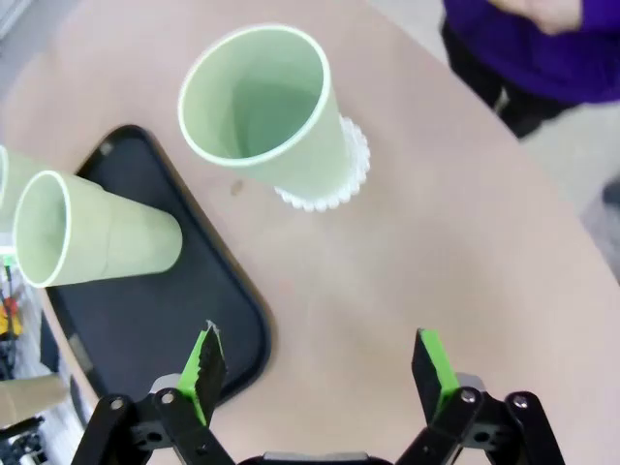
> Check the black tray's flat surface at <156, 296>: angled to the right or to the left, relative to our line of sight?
left
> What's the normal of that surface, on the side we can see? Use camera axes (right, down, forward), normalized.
x=-0.25, y=-0.08, z=-0.97
